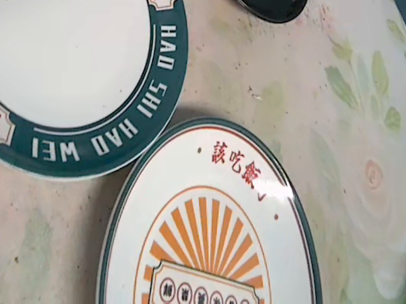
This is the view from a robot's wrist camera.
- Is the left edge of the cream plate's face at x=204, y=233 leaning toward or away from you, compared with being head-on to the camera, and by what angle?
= Toward by 41°
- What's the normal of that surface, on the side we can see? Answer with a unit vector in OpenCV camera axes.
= x=0.66, y=-0.11, z=-0.74
